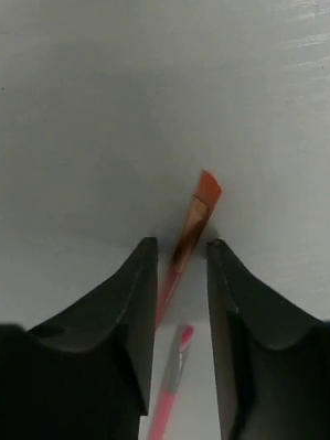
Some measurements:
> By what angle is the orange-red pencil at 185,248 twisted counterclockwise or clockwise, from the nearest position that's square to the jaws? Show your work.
Ends: upper 215,174; lower 153,325
Axis, lower to upper (right, down, forward): (0.28, -0.76, -0.59)
Fingers: (0.03, -0.81, 0.59)
Result: 19 degrees CW
